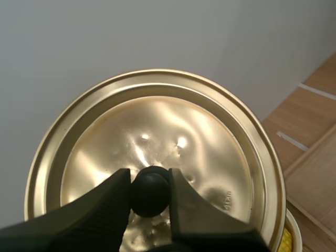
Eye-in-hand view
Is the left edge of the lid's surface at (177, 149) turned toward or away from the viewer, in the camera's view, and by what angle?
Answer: 0 degrees
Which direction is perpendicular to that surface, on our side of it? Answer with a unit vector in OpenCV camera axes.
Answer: [-0.05, -0.17, -0.98]
